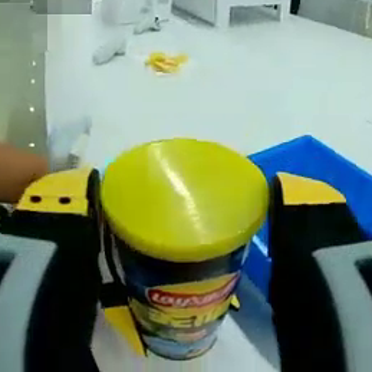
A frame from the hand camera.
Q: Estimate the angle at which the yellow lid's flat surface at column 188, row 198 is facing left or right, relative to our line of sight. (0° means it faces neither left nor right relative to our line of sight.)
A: right by 5 degrees
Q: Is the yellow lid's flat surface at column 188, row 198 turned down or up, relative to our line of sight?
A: up
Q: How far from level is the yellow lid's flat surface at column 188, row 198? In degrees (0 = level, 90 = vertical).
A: 5 degrees
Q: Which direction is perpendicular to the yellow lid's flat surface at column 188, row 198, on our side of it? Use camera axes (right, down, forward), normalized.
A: x=0.07, y=-0.65, z=-0.75
